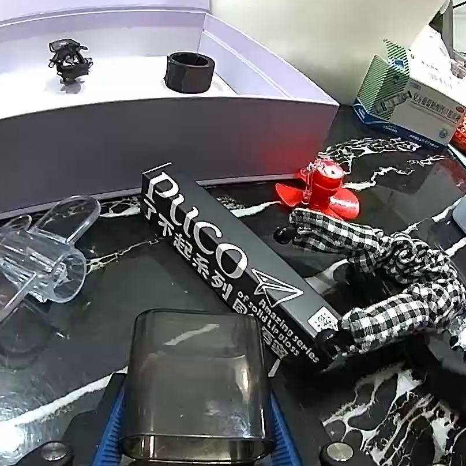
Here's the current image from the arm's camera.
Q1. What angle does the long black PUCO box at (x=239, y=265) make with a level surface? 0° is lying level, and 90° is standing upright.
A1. 0°

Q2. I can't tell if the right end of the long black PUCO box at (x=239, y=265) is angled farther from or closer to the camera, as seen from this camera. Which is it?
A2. closer

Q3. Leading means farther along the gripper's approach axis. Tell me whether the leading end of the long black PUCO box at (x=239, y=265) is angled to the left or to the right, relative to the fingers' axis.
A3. left

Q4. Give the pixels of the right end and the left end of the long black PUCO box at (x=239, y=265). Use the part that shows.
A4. (x=332, y=360) and (x=143, y=174)

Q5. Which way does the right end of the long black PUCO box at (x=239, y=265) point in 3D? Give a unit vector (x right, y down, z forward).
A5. x=0.68, y=0.63, z=-0.38

